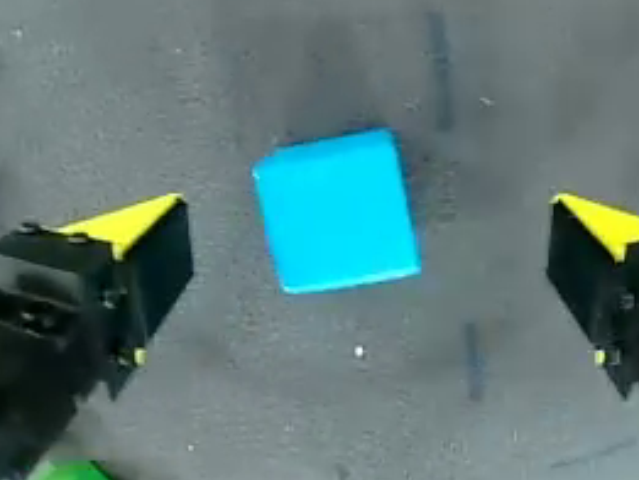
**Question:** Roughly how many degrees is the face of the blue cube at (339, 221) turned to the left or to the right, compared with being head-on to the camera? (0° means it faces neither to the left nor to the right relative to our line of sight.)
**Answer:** To the left by 5 deg.

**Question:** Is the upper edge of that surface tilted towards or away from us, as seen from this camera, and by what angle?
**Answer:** Towards us by 18 deg.

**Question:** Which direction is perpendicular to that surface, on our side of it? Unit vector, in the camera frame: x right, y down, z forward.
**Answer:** x=-0.13, y=0.34, z=-0.93

